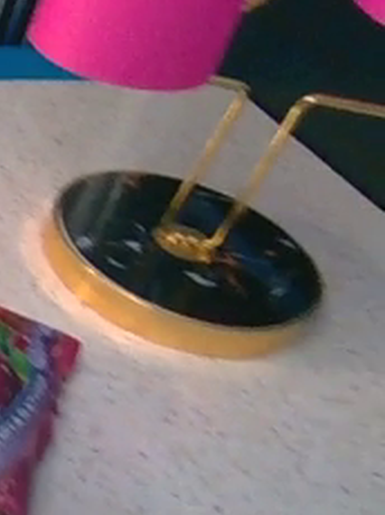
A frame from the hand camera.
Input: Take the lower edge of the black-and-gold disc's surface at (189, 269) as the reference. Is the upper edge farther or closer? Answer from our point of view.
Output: farther
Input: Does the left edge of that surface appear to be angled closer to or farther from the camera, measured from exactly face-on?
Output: closer to the camera
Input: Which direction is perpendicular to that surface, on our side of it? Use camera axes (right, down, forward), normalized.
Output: [0.41, -0.76, -0.50]
